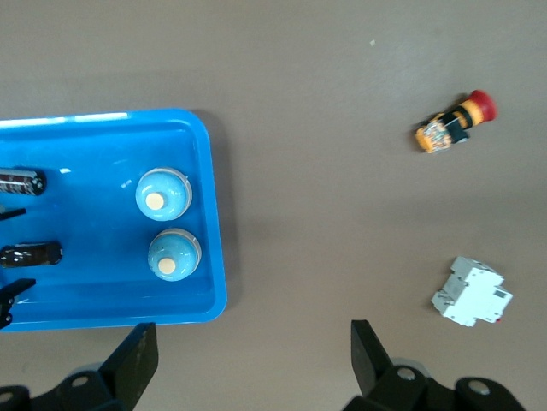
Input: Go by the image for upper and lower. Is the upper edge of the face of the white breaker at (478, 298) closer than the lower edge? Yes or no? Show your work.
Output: Normal (right, down, forward): (-0.02, 0.25, -0.97)
Result: Yes
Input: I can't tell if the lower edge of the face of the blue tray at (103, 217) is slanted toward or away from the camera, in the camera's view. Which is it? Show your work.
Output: Normal (right, down, forward): (-0.01, 0.26, -0.96)
Result: Away
